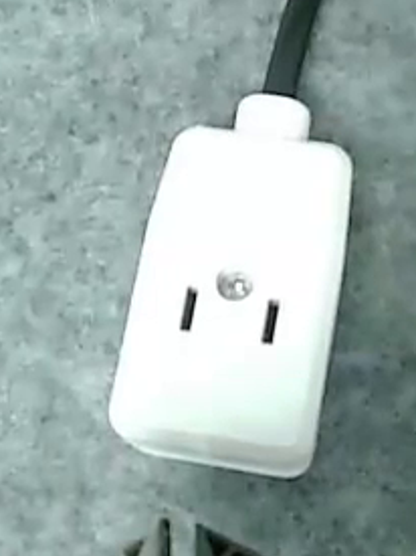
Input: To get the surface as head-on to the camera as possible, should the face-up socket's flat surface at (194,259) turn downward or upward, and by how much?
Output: Turn it 21° down.
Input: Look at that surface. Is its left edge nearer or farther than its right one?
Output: Farther.
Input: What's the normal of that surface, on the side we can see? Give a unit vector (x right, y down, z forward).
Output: x=-0.12, y=-0.34, z=-0.93
